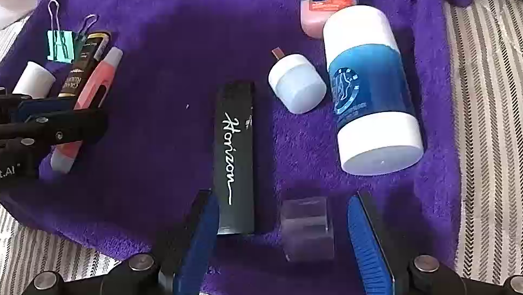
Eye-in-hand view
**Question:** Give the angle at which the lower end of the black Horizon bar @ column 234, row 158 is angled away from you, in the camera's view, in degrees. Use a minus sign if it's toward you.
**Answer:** -23

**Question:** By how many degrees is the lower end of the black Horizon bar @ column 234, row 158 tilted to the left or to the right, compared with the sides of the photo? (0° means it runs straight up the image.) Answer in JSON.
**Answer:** {"direction": "right", "degrees": 3}

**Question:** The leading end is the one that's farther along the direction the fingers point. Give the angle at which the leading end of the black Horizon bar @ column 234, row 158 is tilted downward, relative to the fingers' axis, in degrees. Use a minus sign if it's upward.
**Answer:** -46

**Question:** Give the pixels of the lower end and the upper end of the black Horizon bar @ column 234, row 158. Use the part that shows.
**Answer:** column 239, row 235 and column 231, row 82

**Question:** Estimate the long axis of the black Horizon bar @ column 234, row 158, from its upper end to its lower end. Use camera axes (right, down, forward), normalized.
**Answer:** (0.08, 0.92, -0.40)

